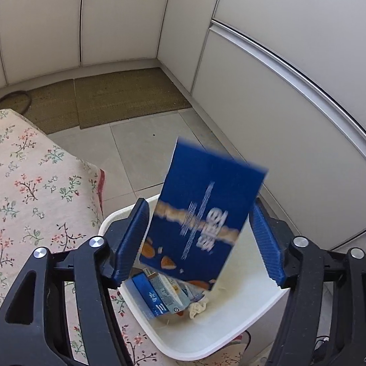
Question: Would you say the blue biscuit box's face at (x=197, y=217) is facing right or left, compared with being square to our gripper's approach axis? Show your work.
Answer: Normal (right, down, forward): (-0.25, 0.05, -0.97)
Fingers: (0.07, -0.41, 0.91)
Result: left

